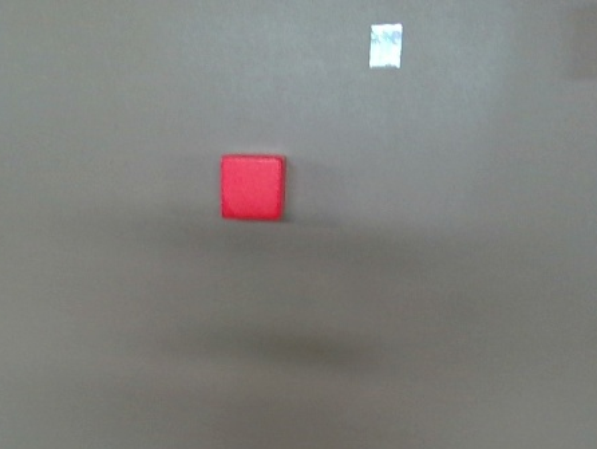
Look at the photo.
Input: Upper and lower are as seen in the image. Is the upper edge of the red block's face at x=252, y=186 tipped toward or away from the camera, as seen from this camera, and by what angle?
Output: 5 degrees toward
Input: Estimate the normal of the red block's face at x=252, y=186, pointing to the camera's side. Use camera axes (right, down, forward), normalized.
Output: [-0.02, 0.15, -0.99]
